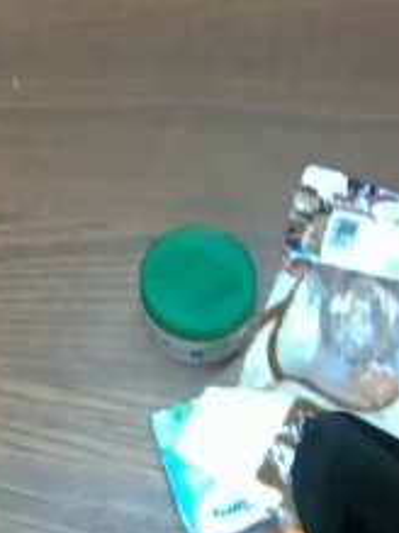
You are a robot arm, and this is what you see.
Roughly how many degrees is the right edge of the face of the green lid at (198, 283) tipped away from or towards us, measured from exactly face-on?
away by 2 deg
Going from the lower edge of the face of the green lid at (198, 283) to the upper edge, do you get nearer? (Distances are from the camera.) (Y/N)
N
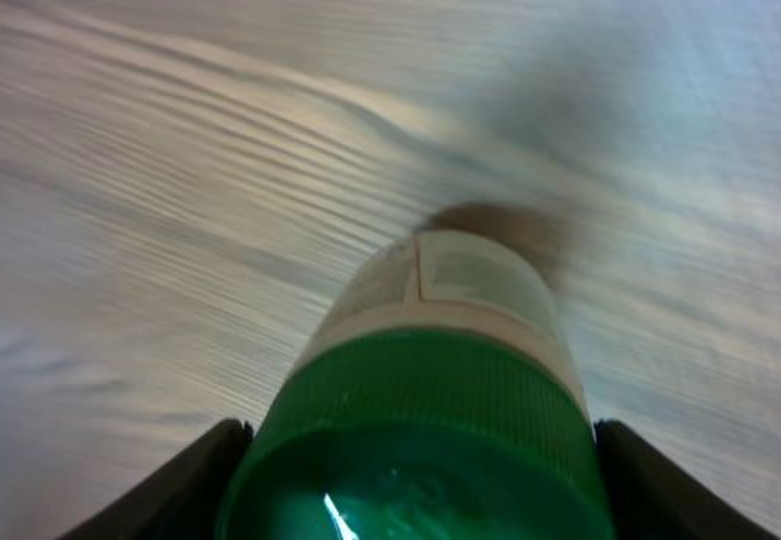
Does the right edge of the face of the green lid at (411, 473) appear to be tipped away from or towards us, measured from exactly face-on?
towards
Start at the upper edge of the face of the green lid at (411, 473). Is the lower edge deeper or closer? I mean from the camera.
deeper
